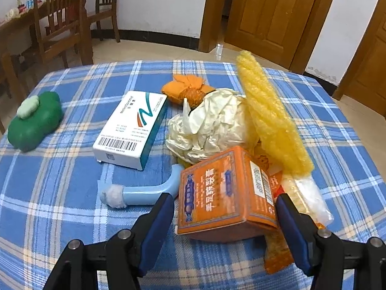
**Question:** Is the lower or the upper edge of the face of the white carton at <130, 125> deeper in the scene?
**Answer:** The upper edge

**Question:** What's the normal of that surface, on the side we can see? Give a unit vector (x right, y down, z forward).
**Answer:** x=0.06, y=-0.65, z=-0.76

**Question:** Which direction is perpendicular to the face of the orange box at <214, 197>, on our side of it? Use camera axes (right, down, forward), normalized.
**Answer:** x=-0.67, y=-0.48, z=-0.56

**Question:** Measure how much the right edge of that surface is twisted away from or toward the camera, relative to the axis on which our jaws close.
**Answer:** Toward the camera by 35°

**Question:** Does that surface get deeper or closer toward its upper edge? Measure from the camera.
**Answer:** Deeper

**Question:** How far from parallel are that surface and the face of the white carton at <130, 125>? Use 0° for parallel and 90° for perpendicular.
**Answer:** 46°

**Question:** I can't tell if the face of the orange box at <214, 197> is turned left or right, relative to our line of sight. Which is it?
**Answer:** Left

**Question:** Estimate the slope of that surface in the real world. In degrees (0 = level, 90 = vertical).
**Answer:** 44°

